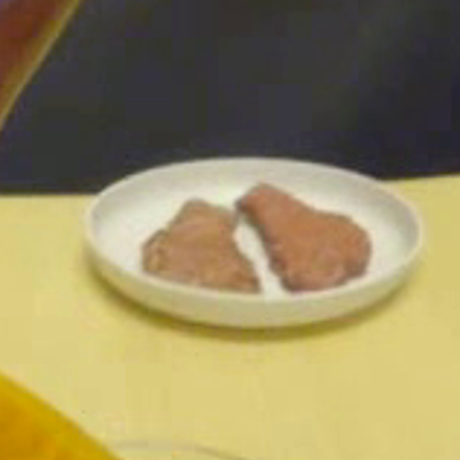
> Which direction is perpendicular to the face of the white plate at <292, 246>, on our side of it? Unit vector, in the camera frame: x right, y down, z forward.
(0.07, -0.88, -0.47)
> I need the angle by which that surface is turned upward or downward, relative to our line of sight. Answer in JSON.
{"direction": "up", "degrees": 61}
